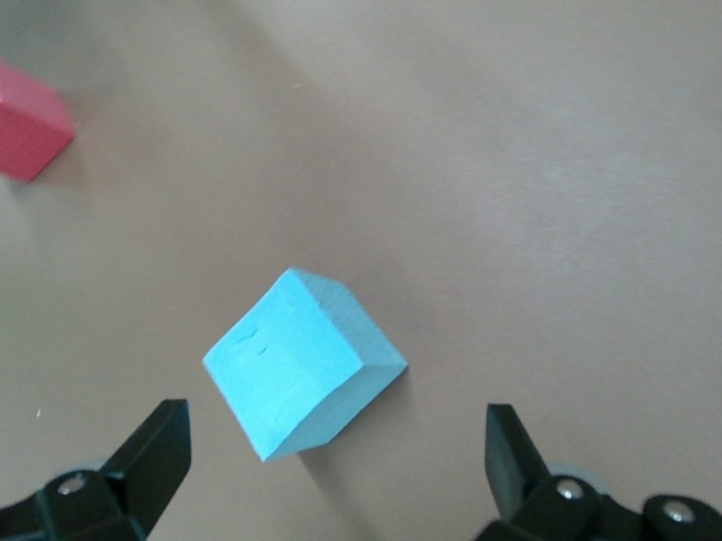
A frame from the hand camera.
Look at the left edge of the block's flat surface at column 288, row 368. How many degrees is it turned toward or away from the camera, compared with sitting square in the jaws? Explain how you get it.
Normal (right, down, forward): (-0.38, -0.18, -0.91)
Line between the fingertips: (1.00, -0.01, -0.02)
Result: 21° away from the camera
